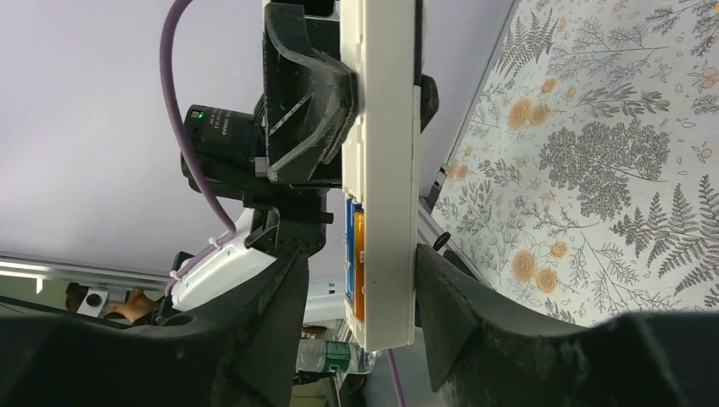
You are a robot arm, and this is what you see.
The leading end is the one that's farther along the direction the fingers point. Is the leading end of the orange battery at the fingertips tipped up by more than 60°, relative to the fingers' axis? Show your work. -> Ends: upper x=359, y=210; lower x=358, y=320
Axis, lower to upper (right, down, forward): x=0.01, y=-0.98, z=-0.18
Fingers: x=0.01, y=-0.76, z=0.65
Result: no
